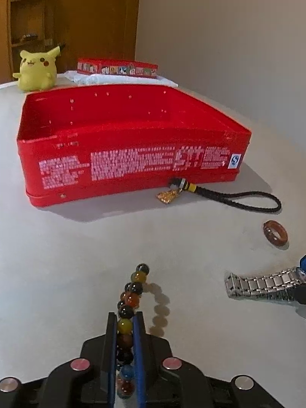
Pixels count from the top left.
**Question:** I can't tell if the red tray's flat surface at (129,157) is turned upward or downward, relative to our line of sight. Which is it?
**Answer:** down

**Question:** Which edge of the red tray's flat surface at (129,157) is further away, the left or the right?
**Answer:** right

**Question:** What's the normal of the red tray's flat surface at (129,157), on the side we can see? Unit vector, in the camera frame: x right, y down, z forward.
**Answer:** x=0.39, y=0.59, z=-0.70

